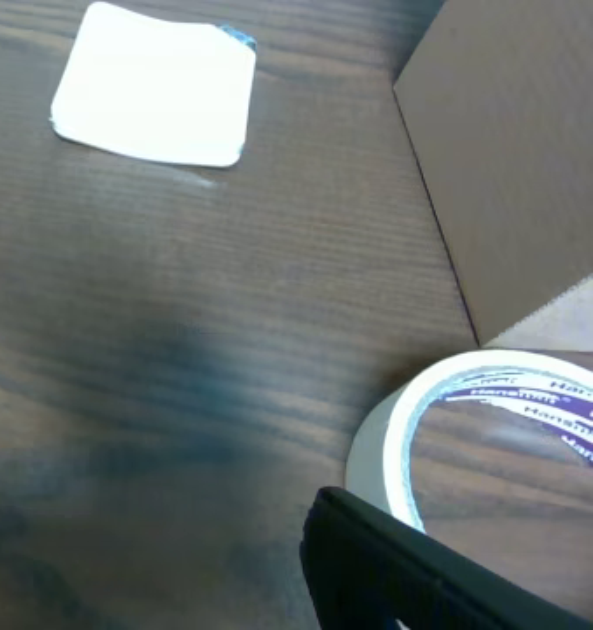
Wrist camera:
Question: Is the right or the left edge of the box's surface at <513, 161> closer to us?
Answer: the right edge

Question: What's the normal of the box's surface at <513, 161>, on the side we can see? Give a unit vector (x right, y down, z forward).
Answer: [-0.94, -0.03, -0.33]

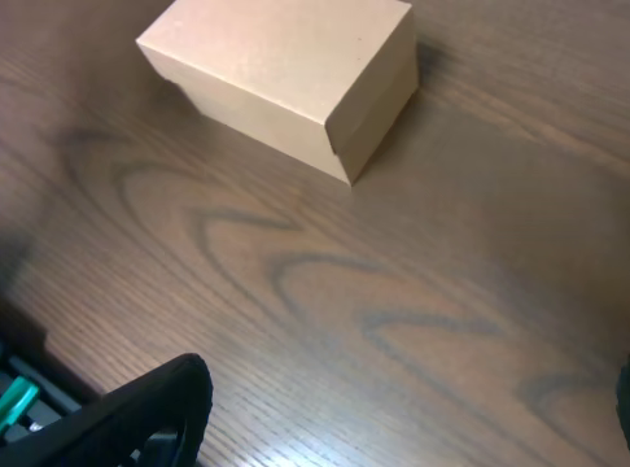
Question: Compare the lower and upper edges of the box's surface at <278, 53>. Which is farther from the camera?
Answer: the upper edge

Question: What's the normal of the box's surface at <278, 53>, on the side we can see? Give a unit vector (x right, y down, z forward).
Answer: [-0.27, -0.35, -0.90]

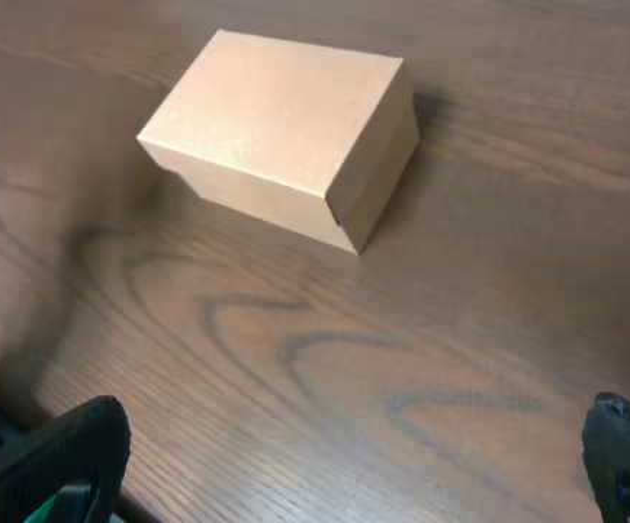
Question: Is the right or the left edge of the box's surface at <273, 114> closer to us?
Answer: the right edge

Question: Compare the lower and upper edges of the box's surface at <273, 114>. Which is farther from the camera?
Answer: the upper edge

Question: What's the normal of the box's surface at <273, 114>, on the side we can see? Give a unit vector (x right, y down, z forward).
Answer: [-0.32, -0.41, -0.86]

